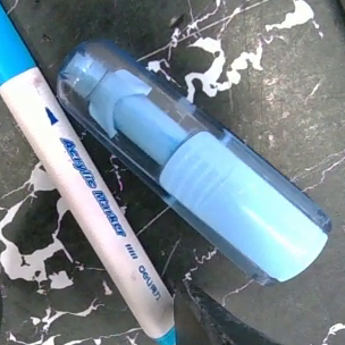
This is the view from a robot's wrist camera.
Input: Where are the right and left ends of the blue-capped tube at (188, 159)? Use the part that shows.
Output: (310, 263) and (68, 57)
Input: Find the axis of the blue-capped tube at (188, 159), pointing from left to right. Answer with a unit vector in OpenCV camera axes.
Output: x=0.76, y=0.65, z=0.05
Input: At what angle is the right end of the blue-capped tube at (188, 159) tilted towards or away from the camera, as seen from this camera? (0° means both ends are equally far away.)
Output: Away from the camera by 4°
